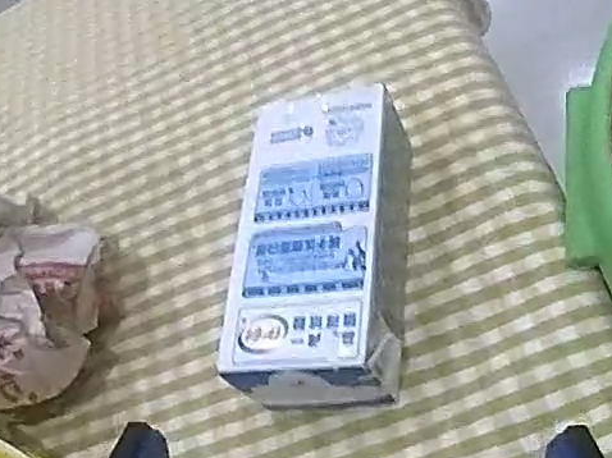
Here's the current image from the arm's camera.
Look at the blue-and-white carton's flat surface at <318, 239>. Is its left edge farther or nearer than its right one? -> Farther
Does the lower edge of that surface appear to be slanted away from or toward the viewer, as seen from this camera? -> Toward
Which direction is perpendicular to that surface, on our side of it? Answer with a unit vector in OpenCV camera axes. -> x=-0.36, y=-0.49, z=-0.79
